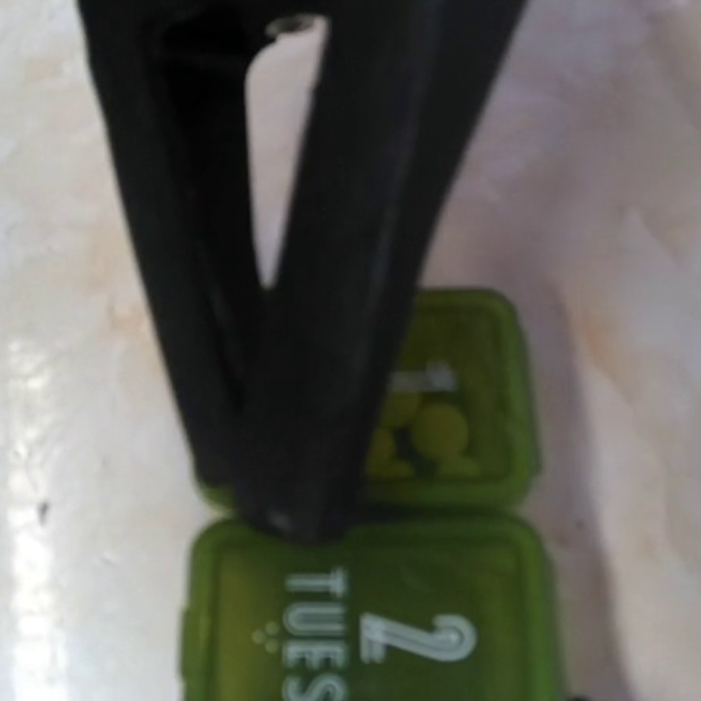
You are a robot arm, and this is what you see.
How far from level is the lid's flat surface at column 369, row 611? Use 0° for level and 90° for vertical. 5 degrees.
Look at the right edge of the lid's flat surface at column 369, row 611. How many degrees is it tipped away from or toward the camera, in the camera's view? 1 degree away.
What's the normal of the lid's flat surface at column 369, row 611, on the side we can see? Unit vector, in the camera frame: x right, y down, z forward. [0.00, -0.43, -0.90]
